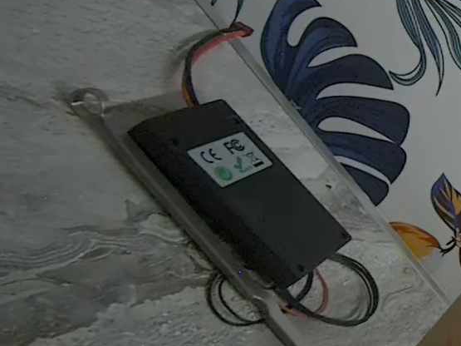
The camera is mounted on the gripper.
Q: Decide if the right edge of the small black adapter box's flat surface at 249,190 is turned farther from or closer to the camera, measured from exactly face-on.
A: farther from the camera
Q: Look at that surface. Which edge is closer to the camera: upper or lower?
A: the lower edge
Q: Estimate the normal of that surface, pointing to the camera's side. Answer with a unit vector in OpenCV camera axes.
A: x=0.56, y=-0.51, z=-0.66
